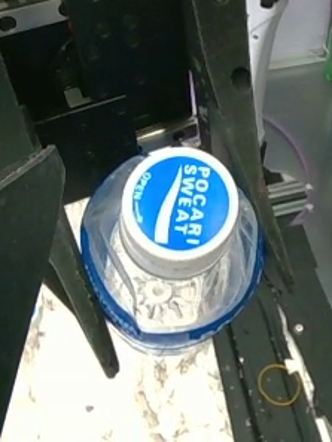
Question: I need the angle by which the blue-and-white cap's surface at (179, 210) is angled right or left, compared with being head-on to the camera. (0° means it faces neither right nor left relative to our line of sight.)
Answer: right by 3 degrees

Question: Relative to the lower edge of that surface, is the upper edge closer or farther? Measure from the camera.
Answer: farther

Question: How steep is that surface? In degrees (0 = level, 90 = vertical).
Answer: 17 degrees

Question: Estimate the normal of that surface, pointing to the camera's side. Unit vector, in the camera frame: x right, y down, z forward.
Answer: x=0.03, y=-0.30, z=-0.95

